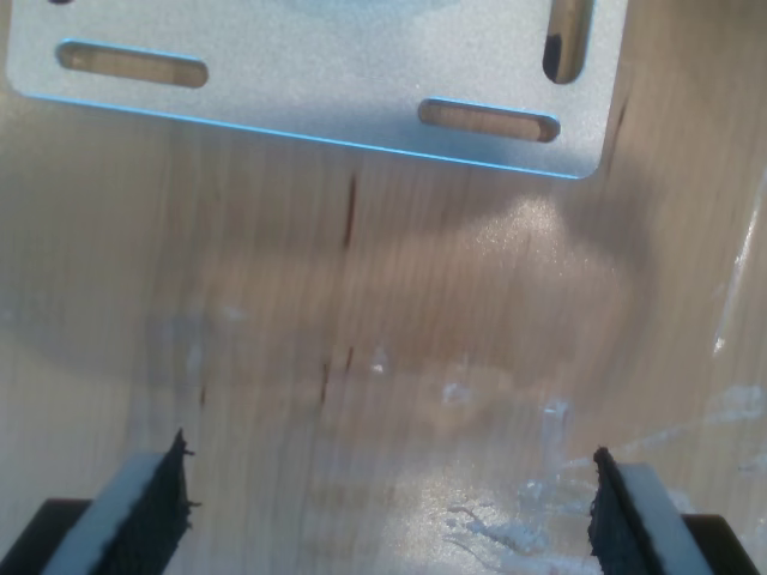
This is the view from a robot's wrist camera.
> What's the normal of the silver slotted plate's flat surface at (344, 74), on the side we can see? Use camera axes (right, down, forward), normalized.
x=0.03, y=0.18, z=-0.98
